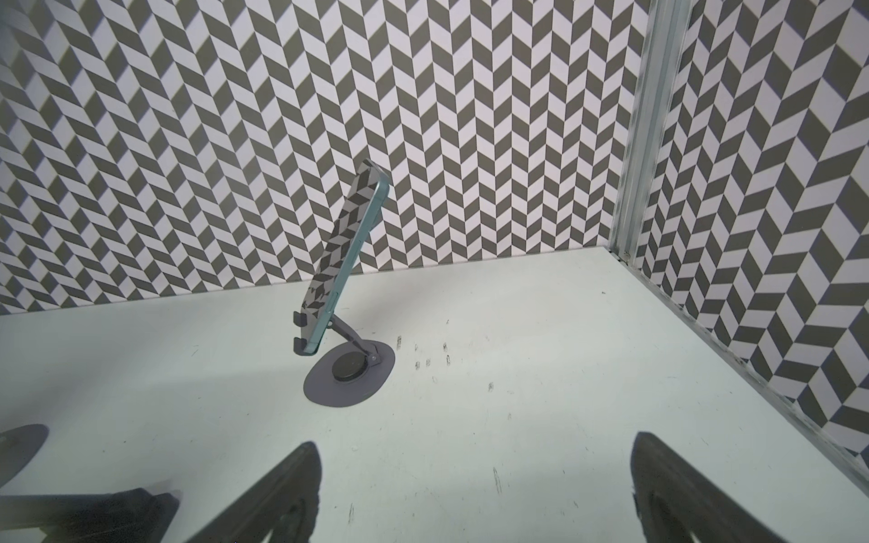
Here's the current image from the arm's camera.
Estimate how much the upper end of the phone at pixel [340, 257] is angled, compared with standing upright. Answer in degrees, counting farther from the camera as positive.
-5
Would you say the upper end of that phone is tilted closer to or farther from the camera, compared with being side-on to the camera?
closer to the camera
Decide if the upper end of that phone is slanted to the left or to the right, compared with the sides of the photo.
to the right
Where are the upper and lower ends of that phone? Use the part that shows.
[378, 165] and [300, 354]
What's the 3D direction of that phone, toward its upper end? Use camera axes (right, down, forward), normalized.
[0.47, -0.84, -0.27]
